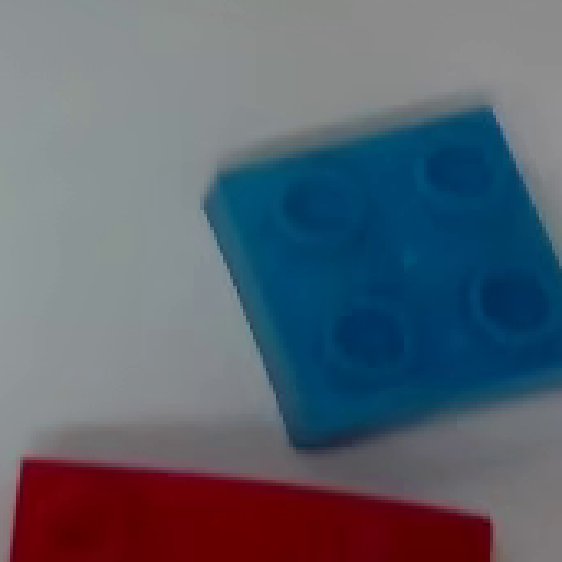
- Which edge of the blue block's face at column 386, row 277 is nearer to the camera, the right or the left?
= left
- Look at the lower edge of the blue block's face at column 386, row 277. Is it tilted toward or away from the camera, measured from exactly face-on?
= toward
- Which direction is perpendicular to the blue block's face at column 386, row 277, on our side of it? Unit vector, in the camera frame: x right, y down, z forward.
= x=0.18, y=-0.32, z=-0.93
